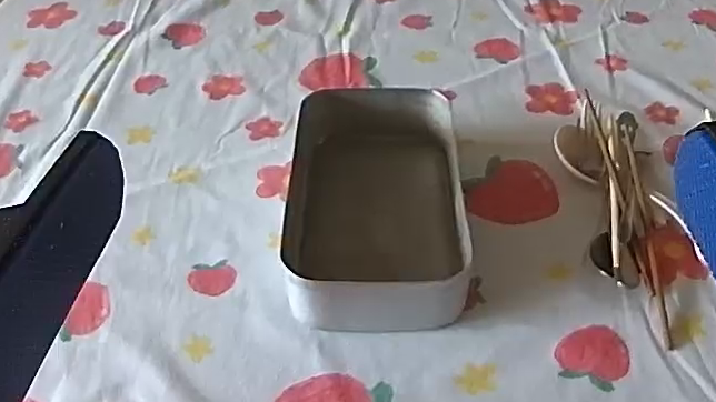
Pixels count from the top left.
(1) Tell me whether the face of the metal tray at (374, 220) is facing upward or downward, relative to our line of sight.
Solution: Up.
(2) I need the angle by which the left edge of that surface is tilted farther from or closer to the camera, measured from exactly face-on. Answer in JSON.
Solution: {"direction": "farther", "degrees": 1}
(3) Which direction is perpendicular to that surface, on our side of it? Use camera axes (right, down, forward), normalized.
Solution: (-0.03, -0.70, -0.71)
